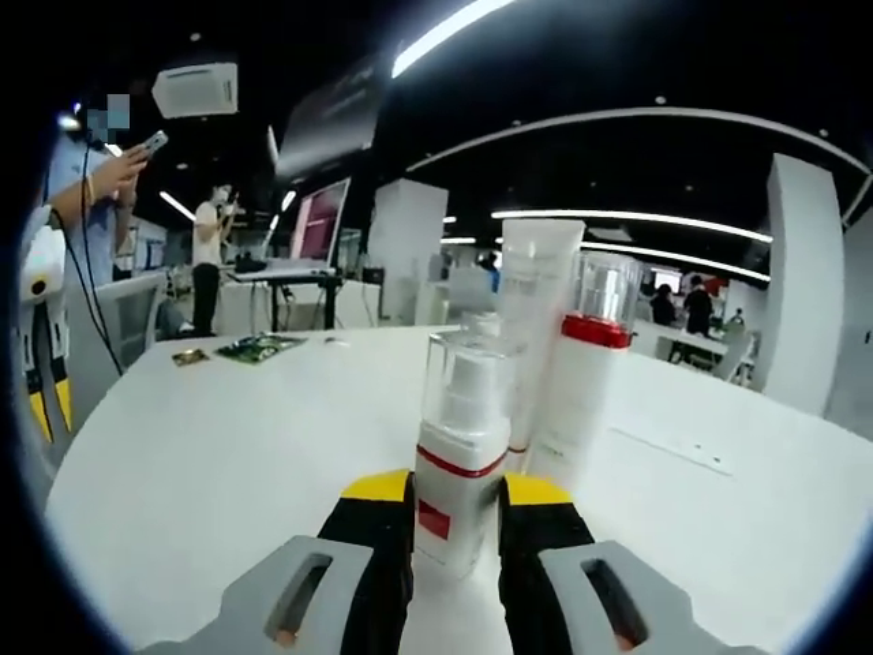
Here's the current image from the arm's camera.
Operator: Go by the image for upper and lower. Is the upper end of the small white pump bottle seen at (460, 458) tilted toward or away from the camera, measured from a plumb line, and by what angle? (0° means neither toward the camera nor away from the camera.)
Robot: away from the camera by 5 degrees
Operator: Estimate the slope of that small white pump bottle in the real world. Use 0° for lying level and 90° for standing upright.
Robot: 84 degrees
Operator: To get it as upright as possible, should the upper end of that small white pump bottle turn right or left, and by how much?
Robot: turn it right by 1 degree
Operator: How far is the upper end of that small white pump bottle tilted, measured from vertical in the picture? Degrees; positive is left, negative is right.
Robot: -8
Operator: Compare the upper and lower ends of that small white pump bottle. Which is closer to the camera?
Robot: the upper end
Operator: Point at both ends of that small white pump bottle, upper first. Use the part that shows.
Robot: (475, 332) and (442, 580)
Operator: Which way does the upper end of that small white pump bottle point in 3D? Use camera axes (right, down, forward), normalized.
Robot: (0.10, -0.99, -0.09)
